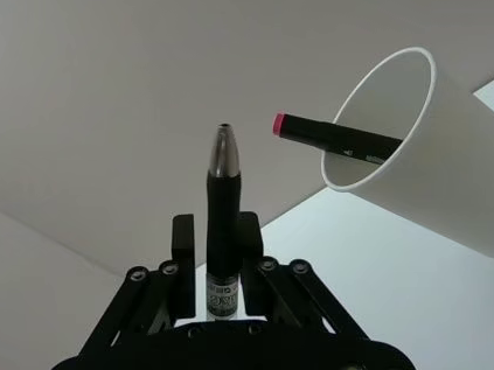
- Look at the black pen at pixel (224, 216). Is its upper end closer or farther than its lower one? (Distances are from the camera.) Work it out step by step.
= Ends: upper (223, 124); lower (224, 318)
Axis, lower to upper (right, down, forward): (0.01, -0.92, -0.38)
Result: Closer.
